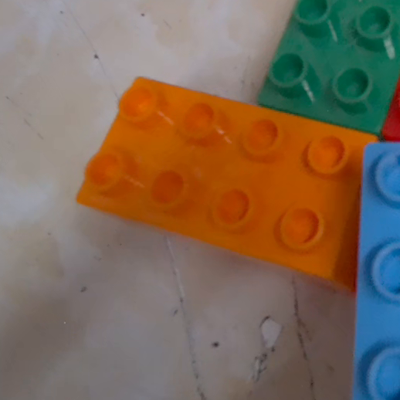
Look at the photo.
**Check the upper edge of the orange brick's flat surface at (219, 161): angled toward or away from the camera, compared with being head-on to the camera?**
away

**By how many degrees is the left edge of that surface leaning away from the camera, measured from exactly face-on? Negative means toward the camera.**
28

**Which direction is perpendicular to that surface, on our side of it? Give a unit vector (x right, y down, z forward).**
[-0.47, -0.26, -0.84]

